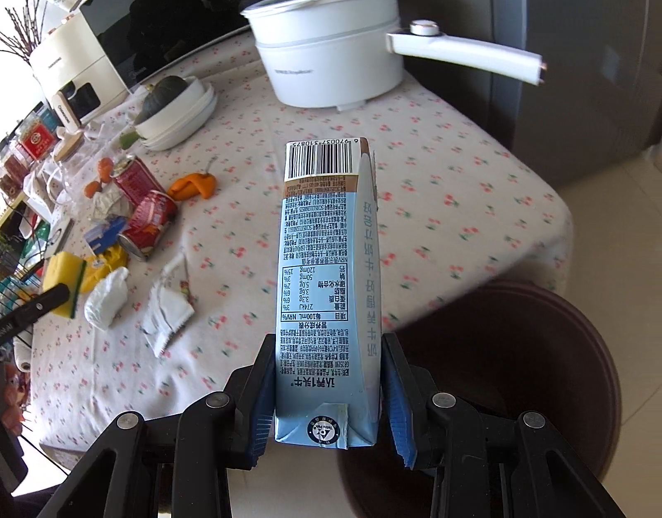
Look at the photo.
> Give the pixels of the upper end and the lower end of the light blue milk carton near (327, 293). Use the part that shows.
(327, 137) and (328, 448)
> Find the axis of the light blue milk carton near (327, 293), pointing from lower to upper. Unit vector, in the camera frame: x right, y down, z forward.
x=-0.01, y=-0.97, z=0.23
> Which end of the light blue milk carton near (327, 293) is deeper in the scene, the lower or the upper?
upper
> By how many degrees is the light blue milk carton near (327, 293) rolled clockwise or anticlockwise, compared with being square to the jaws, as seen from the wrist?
1° anticlockwise
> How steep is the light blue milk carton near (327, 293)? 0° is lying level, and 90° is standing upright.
17°
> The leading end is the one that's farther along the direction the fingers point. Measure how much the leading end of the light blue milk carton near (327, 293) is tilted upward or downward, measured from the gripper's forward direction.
62° up
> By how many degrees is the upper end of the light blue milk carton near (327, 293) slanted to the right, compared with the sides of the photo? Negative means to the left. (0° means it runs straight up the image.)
0
